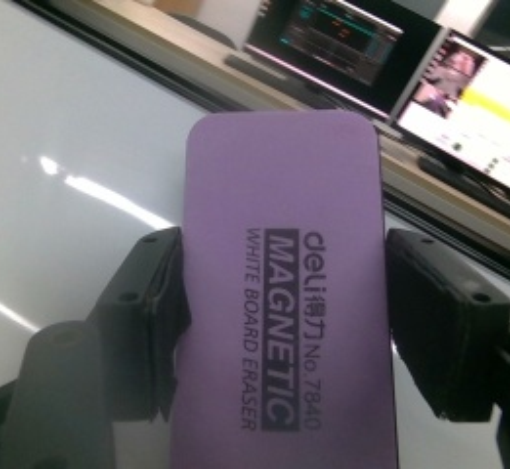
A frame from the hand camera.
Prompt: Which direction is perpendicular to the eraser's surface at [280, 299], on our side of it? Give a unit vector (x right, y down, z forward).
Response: x=0.04, y=-0.15, z=-0.99

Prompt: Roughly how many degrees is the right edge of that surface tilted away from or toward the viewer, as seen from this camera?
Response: 6° away

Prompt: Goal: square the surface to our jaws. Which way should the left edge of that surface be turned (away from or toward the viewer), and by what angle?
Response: 0°

